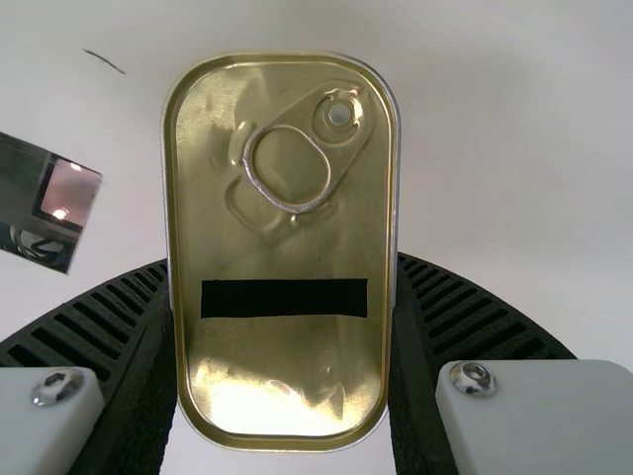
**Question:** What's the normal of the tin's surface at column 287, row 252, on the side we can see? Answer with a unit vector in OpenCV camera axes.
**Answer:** [-0.03, 0.10, -0.99]

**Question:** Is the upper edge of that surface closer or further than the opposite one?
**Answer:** Closer

